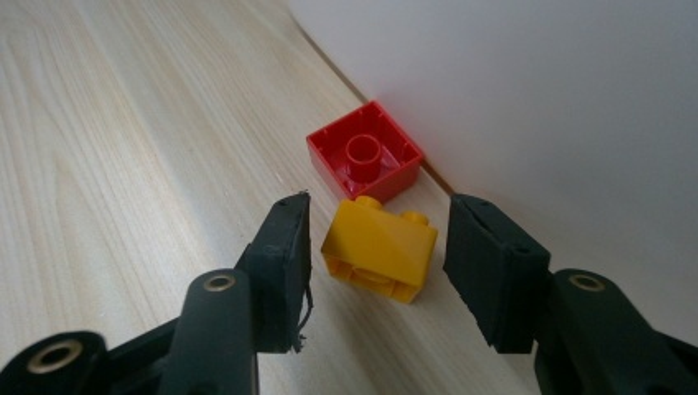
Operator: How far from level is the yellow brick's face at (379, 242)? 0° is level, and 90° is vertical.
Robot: 0°
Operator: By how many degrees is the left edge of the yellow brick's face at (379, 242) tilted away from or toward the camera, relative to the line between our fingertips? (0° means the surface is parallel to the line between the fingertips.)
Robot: away from the camera by 2°
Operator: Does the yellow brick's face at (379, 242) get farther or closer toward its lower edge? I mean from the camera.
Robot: closer
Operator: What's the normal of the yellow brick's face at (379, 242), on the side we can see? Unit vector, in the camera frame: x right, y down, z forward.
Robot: (-0.03, -0.43, -0.90)
